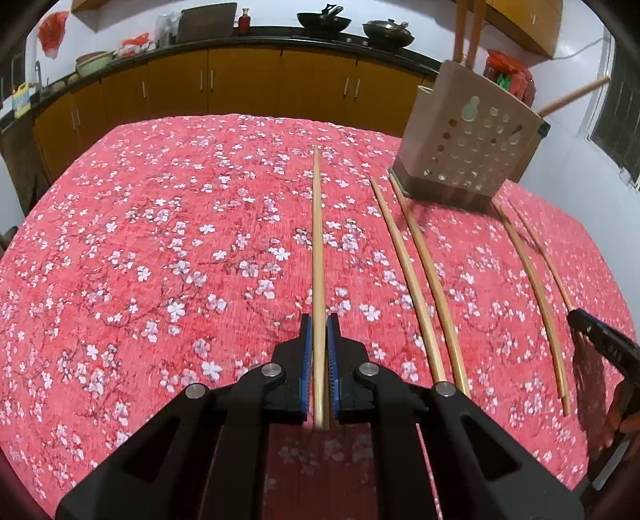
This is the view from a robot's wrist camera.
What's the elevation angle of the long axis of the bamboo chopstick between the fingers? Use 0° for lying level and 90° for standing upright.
2 degrees
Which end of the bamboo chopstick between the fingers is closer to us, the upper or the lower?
Lower
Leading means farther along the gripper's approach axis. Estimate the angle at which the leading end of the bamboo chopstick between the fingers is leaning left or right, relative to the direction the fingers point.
Left by 1 degree
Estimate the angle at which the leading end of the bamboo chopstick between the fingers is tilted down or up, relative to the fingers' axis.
Up by 33 degrees
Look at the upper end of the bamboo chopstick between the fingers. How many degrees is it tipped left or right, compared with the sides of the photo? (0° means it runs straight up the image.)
Left by 1 degree
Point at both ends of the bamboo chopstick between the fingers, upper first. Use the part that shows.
[315, 145] and [321, 429]
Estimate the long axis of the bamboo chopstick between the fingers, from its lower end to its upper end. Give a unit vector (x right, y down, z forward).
(-0.02, -0.75, 0.66)
